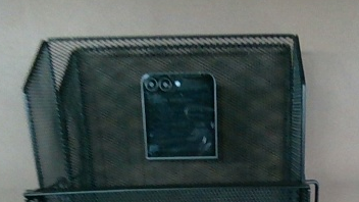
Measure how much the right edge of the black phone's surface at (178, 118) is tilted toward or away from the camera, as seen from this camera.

6° toward the camera.

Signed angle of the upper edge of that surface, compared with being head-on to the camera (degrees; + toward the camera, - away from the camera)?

0

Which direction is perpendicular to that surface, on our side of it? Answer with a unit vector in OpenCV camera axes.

[-0.11, -0.04, -0.99]

